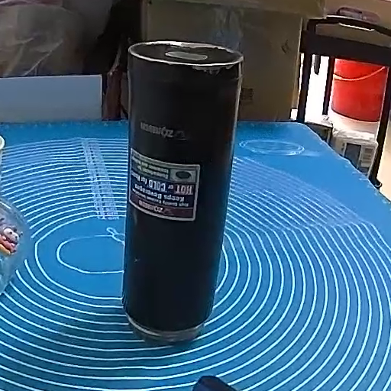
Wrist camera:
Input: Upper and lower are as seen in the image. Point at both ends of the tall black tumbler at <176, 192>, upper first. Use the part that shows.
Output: <183, 42> and <162, 342>
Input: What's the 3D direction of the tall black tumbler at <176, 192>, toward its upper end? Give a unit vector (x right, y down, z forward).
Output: (0.08, -0.90, -0.44)
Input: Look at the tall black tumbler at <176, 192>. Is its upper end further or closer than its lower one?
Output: closer
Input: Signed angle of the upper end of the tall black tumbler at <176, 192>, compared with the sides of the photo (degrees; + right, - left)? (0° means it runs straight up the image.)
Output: 4
